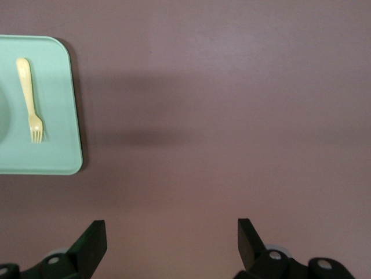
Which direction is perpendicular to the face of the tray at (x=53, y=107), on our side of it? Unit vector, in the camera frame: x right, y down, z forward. (0.00, 0.32, -0.95)
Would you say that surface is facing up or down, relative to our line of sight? down
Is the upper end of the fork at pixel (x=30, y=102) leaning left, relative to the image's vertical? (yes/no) yes
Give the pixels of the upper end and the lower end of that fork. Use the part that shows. (x=20, y=57) and (x=38, y=142)
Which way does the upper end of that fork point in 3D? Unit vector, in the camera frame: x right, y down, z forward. (0.01, -0.95, -0.31)
